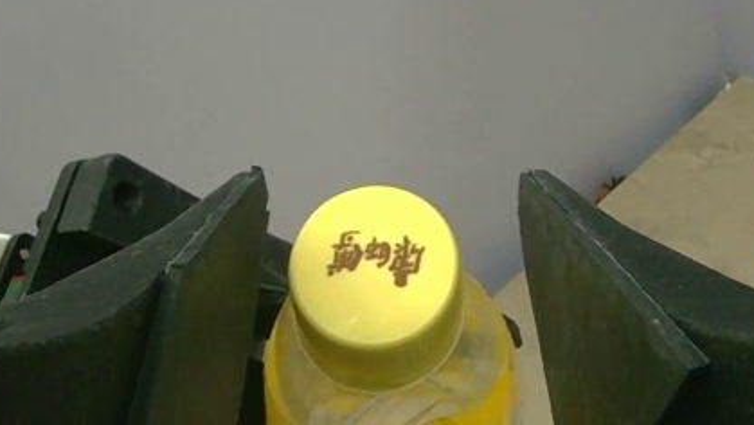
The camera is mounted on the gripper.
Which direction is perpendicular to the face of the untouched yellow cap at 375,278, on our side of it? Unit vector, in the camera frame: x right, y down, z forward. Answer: (-0.09, -0.53, -0.84)
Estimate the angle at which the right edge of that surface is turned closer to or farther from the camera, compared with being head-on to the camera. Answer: closer by 6°
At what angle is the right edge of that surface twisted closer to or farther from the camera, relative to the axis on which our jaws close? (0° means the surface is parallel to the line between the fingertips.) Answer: closer by 4°
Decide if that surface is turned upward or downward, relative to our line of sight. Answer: up
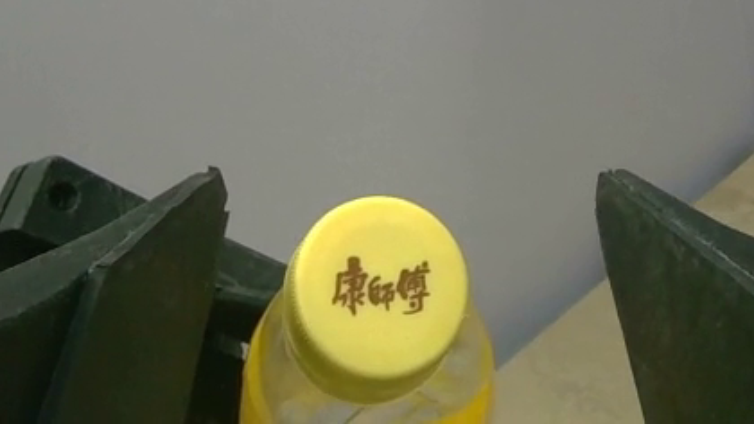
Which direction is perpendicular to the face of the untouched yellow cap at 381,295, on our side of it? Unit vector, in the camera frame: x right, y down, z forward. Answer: (-0.21, -0.30, -0.93)
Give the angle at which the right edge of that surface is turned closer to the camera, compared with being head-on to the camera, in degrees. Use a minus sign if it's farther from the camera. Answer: 12
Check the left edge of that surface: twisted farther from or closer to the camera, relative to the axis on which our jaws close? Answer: farther
